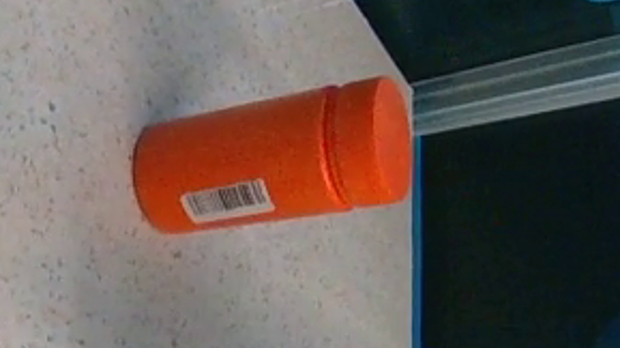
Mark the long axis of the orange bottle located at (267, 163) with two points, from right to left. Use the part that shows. (411, 138) and (134, 187)
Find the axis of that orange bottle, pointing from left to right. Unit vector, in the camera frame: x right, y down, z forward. (0.93, -0.13, -0.34)
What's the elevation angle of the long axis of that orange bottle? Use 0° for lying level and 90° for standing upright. 89 deg
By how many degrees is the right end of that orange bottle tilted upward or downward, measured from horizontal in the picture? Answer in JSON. {"direction": "up", "degrees": 10}
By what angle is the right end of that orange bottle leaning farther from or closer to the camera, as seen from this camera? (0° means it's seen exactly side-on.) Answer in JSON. {"direction": "closer", "degrees": 23}
